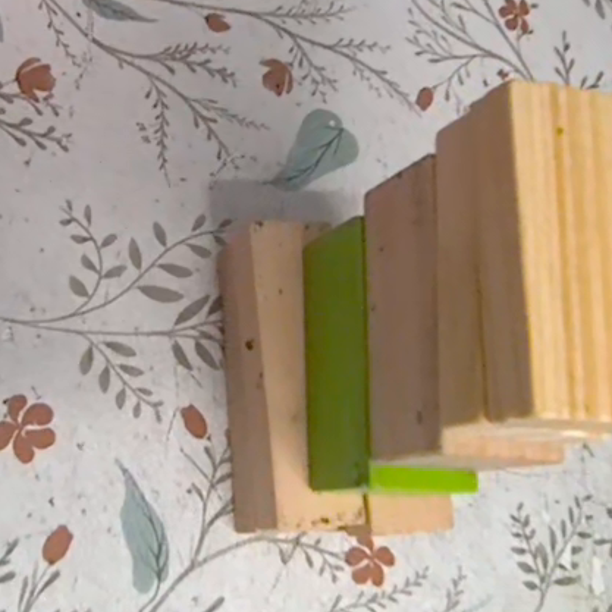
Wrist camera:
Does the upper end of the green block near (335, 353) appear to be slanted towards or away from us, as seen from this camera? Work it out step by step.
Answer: Ends: upper (330, 219); lower (340, 490)
Axis, lower to upper (right, down, forward): x=-0.02, y=-0.98, z=0.21
Result: away from us
